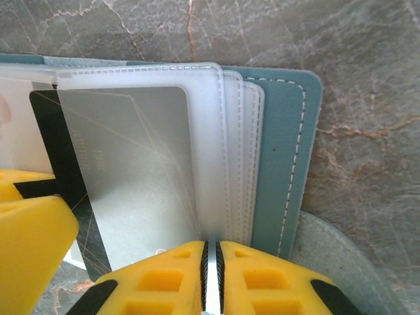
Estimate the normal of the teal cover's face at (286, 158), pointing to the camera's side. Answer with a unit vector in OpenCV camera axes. (-0.27, 0.36, -0.89)
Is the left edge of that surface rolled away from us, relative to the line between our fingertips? yep
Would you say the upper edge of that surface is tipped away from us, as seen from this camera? nope
